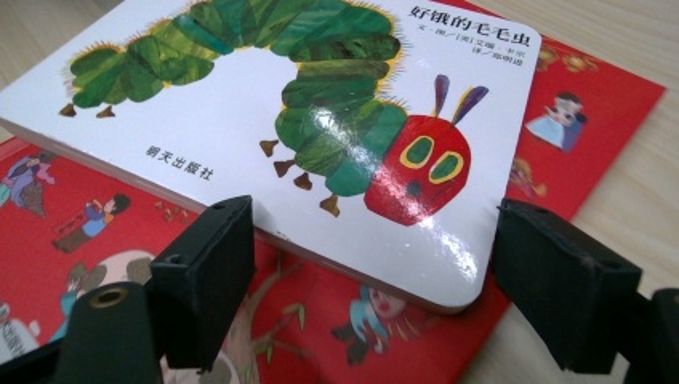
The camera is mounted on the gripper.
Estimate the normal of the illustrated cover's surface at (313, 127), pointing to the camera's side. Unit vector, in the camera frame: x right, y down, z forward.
[-0.01, -0.48, -0.88]
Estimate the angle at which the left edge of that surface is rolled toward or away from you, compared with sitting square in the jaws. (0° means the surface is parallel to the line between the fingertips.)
Away from me by 1°
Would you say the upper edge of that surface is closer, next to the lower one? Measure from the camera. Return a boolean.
False
